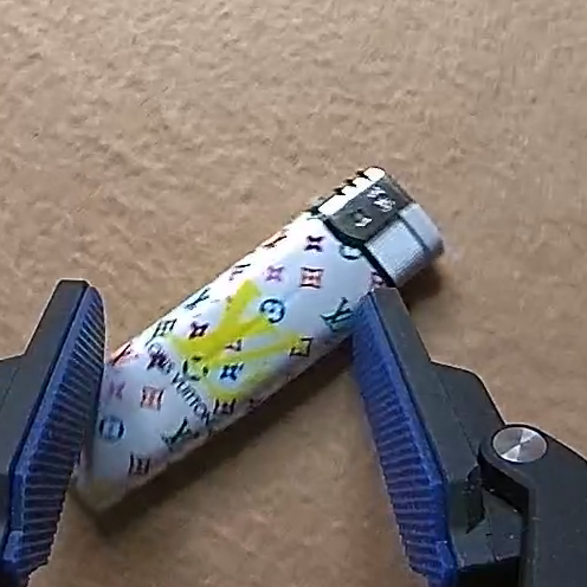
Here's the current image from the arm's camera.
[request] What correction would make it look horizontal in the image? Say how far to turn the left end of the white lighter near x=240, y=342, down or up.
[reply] Turn it 40 degrees up
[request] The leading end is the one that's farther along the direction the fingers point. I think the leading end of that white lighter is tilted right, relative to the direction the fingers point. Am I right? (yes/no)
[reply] Yes
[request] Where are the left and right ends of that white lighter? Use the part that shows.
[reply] x=64, y=479 and x=410, y=194
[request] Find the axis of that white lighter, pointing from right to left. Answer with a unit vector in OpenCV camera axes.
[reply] (-0.75, 0.64, -0.15)
